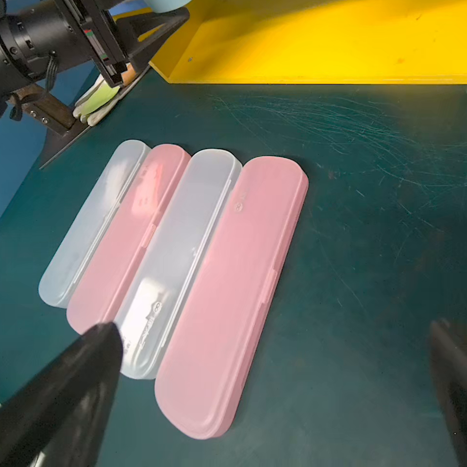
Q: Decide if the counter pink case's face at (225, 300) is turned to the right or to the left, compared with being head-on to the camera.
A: Left.
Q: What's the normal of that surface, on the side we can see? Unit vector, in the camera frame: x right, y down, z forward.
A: [-0.56, -0.37, -0.74]
